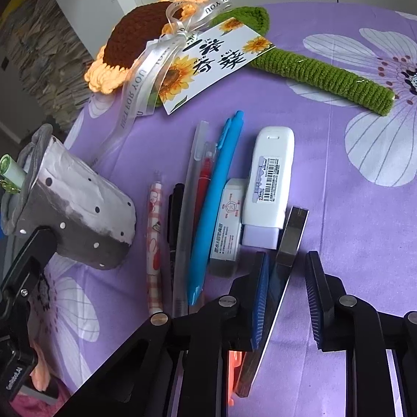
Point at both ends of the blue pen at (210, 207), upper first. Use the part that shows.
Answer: (239, 110) and (191, 306)
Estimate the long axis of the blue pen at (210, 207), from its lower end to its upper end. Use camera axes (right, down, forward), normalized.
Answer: x=0.23, y=-0.92, z=0.31
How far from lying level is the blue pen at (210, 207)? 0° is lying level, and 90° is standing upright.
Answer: 3°
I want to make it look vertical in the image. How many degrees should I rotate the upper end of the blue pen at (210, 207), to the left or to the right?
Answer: turn it left by 14°
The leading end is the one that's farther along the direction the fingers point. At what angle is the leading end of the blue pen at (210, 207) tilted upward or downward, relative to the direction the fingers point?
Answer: up by 51°
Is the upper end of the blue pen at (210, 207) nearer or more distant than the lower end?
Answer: more distant
